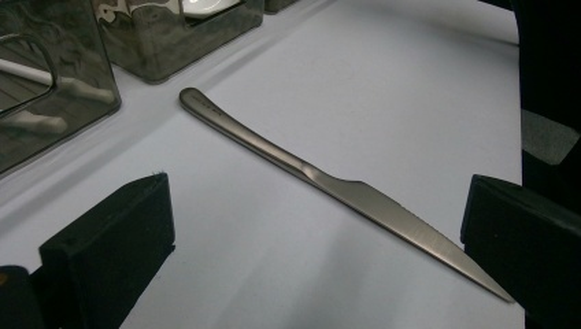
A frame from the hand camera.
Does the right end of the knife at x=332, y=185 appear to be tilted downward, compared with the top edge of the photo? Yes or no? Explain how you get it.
Ends: right x=520, y=290; left x=177, y=98
Result: yes

